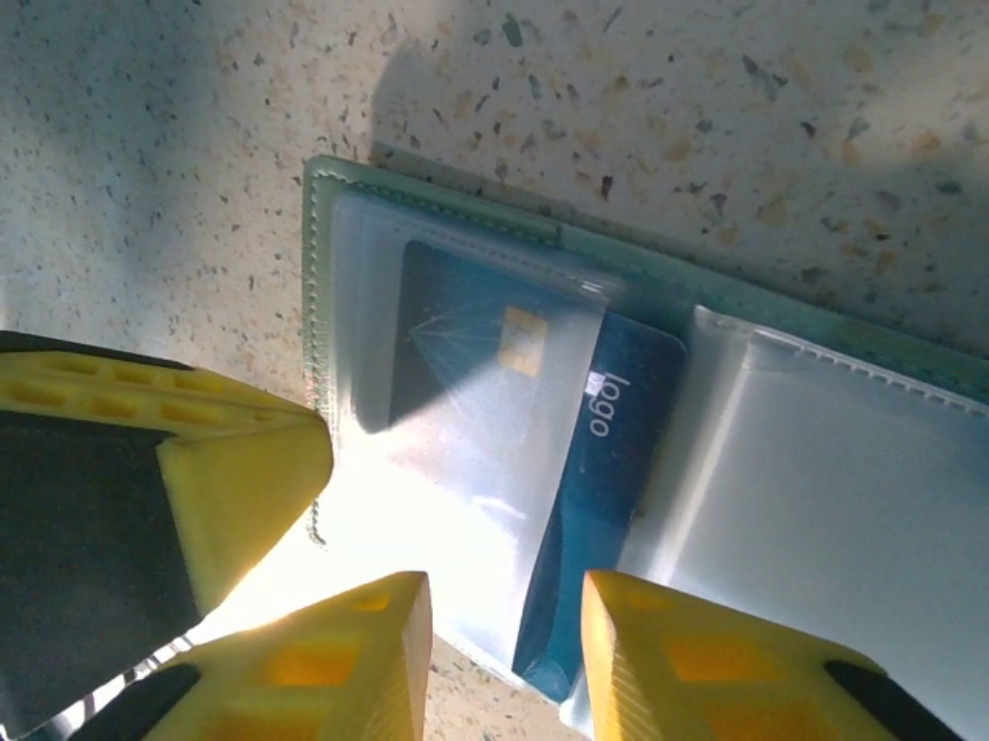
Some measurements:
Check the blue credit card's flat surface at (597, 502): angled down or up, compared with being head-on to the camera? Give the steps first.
Normal (right, down, forward): (-0.54, 0.30, -0.79)
Result: Down
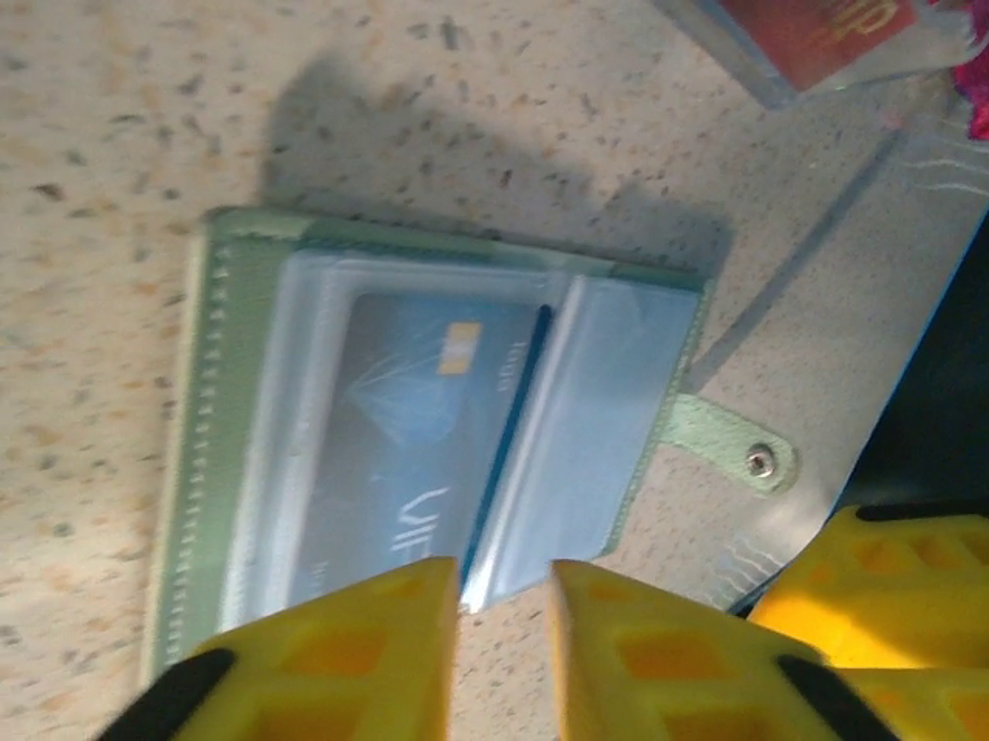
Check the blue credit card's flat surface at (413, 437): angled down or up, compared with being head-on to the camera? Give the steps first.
Normal (right, down, forward): (0.68, 0.40, -0.61)
Result: Down
